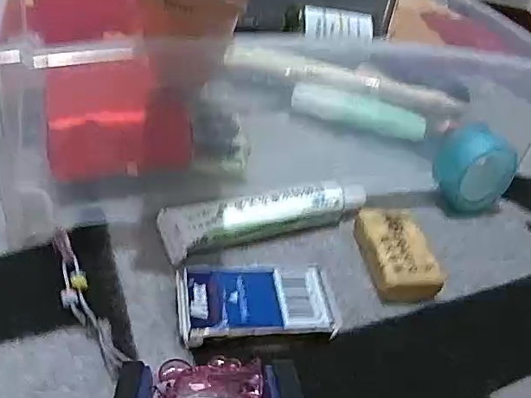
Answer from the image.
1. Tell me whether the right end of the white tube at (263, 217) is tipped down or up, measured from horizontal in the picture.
up
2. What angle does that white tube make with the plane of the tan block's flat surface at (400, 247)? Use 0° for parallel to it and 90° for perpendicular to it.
1 degree
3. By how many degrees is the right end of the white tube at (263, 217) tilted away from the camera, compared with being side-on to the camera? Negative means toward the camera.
21
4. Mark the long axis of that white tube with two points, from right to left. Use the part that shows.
(367, 196) and (159, 239)
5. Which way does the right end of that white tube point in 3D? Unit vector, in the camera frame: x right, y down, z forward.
x=0.92, y=-0.18, z=0.35
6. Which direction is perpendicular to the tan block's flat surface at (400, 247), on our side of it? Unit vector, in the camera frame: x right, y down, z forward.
x=0.11, y=-0.78, z=-0.62
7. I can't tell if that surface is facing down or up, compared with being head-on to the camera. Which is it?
up
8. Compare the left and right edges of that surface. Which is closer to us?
left
